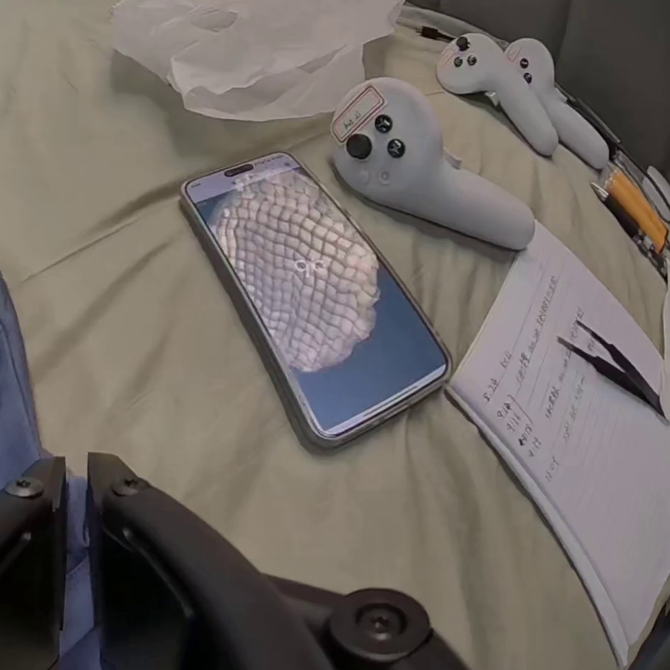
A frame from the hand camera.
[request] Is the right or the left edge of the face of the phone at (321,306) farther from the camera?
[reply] Right.
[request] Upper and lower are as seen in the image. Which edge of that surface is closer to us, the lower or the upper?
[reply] Lower.
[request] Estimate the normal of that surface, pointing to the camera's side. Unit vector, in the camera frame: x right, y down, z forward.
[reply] x=0.25, y=-0.47, z=-0.85
